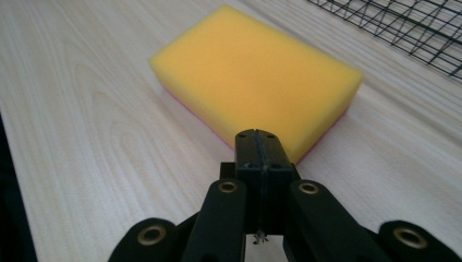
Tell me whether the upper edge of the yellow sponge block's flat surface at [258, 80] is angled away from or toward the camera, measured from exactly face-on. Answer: away
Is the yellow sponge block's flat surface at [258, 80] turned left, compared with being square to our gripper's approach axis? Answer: yes
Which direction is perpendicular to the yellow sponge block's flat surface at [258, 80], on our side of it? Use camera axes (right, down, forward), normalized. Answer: x=-0.12, y=-0.42, z=-0.90
